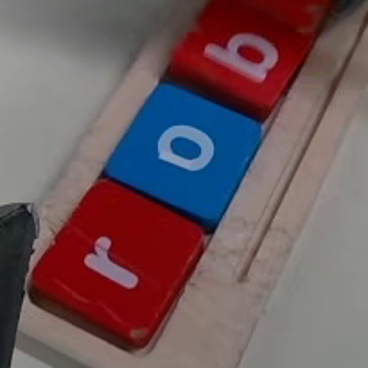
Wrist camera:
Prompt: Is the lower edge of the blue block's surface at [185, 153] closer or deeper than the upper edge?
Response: Closer.

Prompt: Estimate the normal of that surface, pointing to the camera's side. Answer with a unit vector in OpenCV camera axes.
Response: (0.01, -0.44, -0.90)

